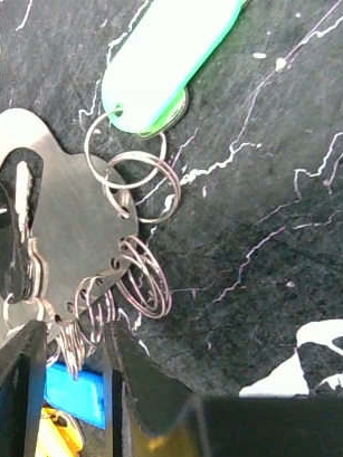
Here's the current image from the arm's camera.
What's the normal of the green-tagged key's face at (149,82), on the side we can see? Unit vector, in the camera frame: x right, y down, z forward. (-0.54, 0.18, -0.82)
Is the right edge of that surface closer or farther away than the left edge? closer
